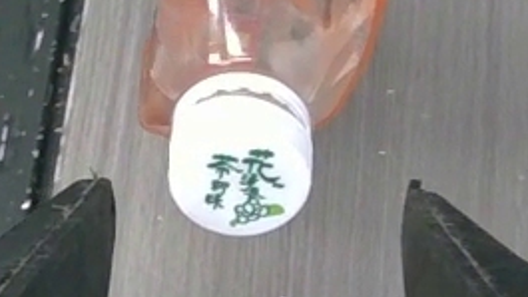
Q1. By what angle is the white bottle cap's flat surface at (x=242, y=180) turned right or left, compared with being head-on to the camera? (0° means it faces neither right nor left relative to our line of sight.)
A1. Right by 2°

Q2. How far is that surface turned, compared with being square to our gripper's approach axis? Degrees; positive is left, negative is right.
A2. -3

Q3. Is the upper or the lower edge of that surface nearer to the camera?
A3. Upper

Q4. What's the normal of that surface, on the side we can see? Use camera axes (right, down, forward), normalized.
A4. [0.05, 0.62, -0.78]

